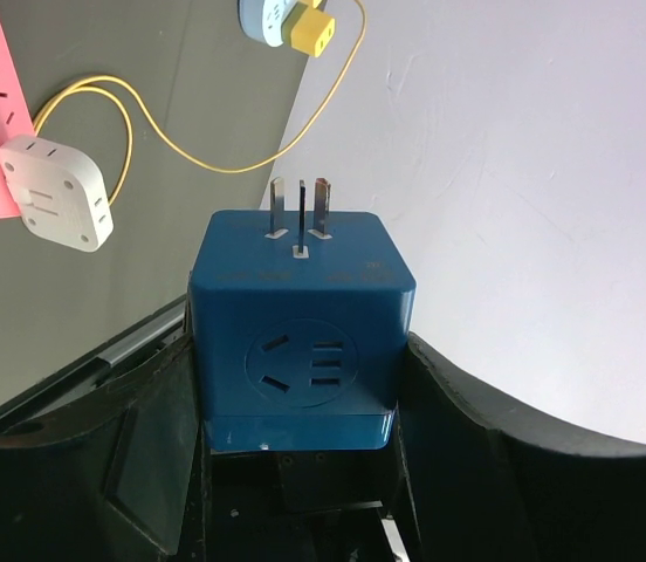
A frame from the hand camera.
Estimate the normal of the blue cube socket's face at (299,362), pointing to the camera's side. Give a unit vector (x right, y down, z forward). x=0.08, y=0.46, z=-0.88
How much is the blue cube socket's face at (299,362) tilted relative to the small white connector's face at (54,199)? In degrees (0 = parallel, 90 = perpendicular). 26 degrees
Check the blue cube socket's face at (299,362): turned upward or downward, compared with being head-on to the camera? down
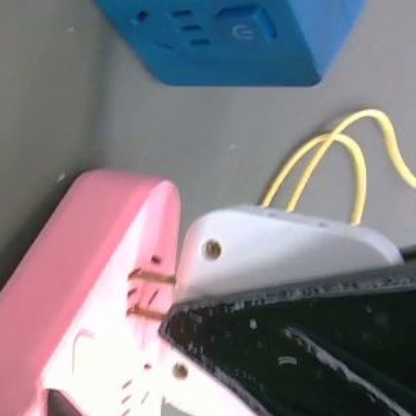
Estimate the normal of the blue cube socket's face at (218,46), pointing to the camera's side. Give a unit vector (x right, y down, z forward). x=-0.42, y=0.86, z=-0.29
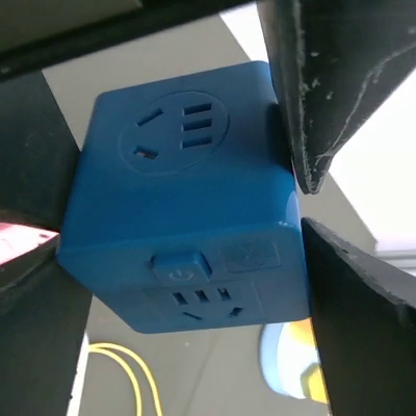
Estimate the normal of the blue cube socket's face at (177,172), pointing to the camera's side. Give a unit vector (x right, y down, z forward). x=-0.25, y=-0.55, z=-0.80
